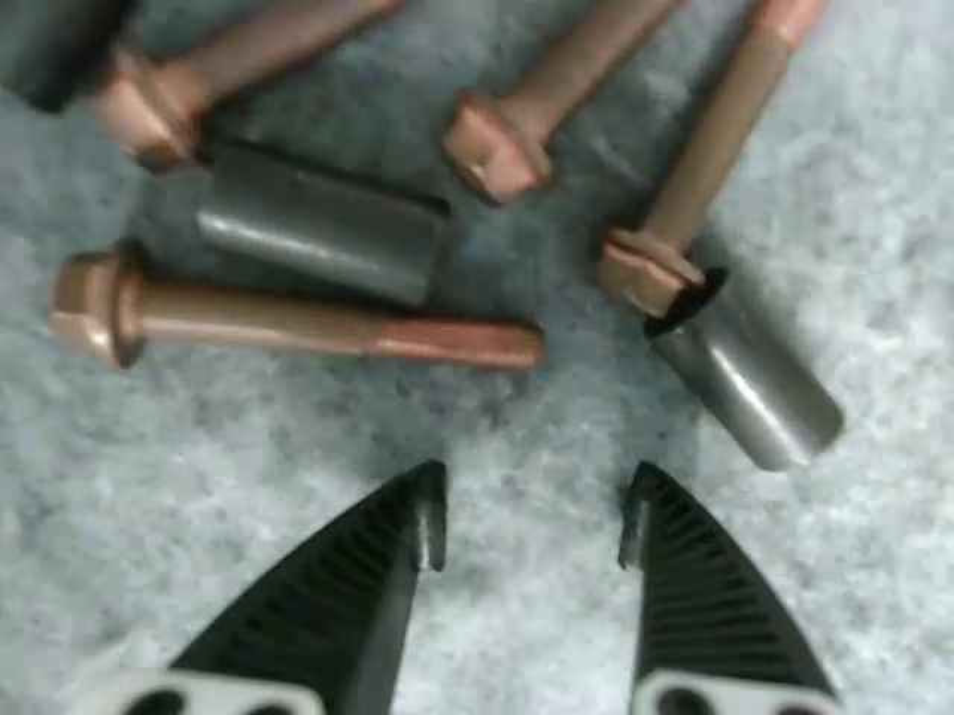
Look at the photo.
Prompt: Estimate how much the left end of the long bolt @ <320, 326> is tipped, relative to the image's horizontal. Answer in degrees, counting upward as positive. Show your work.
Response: Ends: left <51, 296>; right <543, 351>
Result: 6

